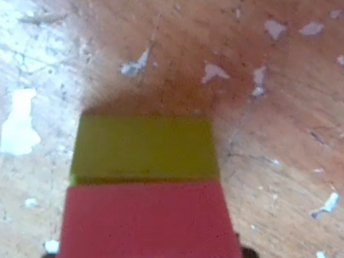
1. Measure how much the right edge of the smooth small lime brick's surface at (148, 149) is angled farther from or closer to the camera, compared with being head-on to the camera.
0 degrees
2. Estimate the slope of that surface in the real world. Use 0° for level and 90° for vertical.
89 degrees
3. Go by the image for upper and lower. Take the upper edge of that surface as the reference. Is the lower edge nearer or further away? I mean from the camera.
Nearer
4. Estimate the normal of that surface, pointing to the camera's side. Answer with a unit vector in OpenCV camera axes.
(0.02, -0.80, -0.60)
